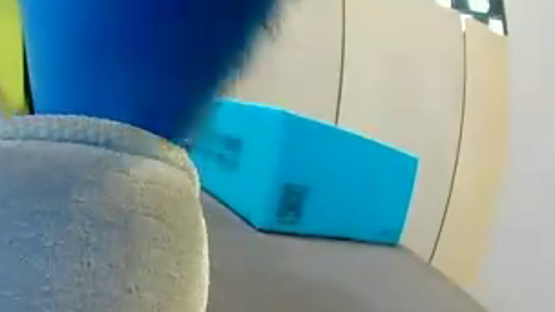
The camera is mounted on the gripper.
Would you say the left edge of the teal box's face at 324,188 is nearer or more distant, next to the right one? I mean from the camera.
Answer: Nearer.
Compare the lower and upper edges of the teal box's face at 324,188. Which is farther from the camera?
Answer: Lower.
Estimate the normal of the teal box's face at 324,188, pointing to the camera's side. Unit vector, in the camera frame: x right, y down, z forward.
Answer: (0.56, 0.20, -0.80)
